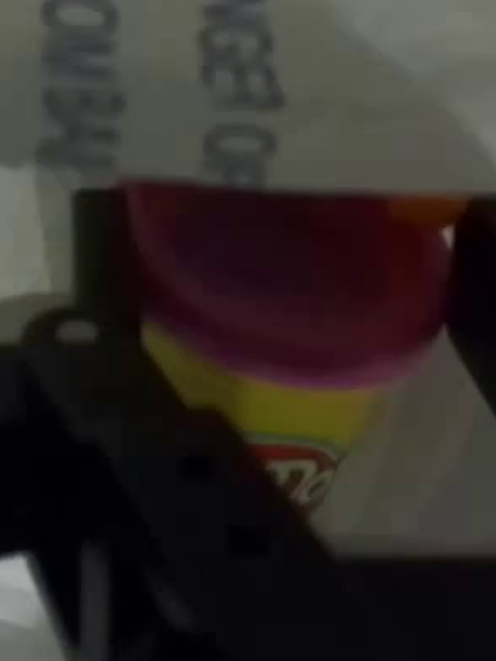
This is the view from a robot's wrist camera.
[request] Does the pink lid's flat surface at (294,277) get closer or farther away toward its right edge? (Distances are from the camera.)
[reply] farther away
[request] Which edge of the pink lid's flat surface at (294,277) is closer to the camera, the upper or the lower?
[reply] lower
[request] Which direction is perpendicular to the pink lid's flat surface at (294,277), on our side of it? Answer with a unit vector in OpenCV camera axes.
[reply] (0.29, -0.58, -0.76)
